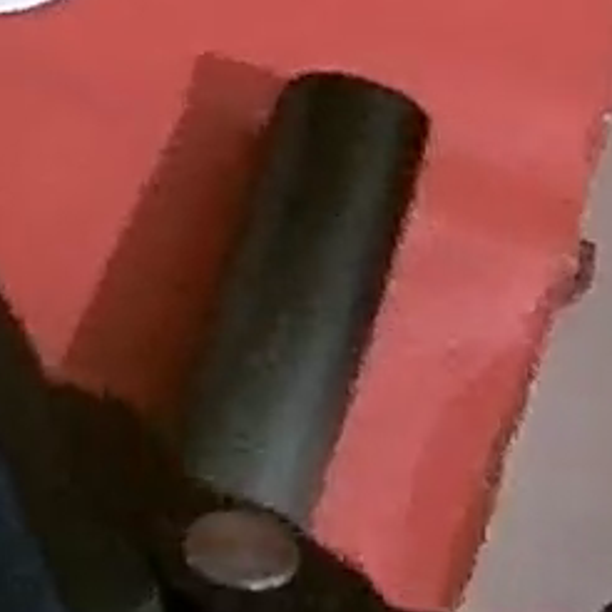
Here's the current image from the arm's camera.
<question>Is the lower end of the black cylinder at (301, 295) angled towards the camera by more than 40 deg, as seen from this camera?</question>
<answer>No.</answer>
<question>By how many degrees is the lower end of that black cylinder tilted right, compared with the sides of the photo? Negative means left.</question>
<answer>-16</answer>
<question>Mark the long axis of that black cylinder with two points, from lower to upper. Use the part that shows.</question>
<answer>(235, 508) and (355, 78)</answer>
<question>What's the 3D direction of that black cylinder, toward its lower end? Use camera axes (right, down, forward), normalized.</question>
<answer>[-0.24, 0.93, -0.27]</answer>
